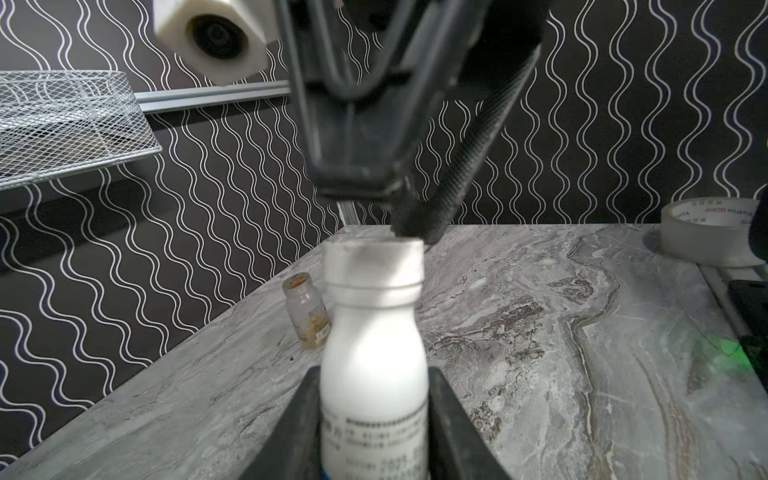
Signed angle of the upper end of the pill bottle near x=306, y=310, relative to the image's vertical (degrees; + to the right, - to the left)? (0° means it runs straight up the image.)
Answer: -18
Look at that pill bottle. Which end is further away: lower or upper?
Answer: Lower
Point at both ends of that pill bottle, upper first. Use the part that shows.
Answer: x=294, y=274 and x=318, y=347
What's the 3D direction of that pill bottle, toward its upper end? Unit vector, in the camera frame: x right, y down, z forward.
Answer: (-0.26, -0.93, -0.25)
